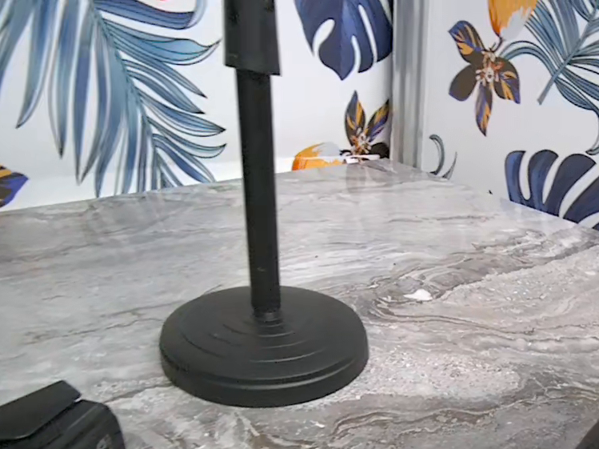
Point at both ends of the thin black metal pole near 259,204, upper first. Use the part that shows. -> 252,70 and 266,320
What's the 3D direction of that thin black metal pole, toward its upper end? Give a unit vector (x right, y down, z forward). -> x=0.03, y=-0.98, z=-0.22
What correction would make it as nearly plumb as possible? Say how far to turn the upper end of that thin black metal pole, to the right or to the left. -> turn it left by 3 degrees
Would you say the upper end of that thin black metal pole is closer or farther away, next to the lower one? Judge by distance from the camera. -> closer
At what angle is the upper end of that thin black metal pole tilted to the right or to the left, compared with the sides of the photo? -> left by 3 degrees
